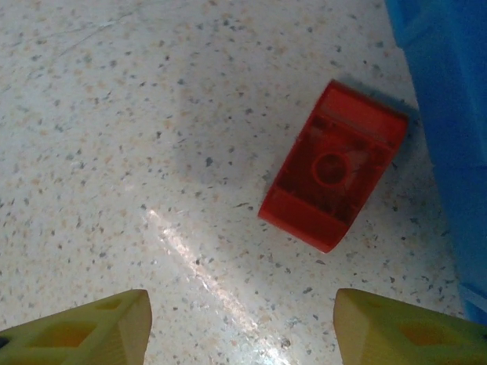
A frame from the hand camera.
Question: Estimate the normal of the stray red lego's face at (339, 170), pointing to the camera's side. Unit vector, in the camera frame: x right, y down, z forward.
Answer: x=-0.21, y=-0.01, z=-0.98

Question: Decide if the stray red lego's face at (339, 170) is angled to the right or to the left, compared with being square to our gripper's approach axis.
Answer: Left

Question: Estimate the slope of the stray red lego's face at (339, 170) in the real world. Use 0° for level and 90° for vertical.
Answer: 4 degrees

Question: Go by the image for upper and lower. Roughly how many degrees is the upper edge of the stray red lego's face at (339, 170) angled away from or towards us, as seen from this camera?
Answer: Away by 2 degrees

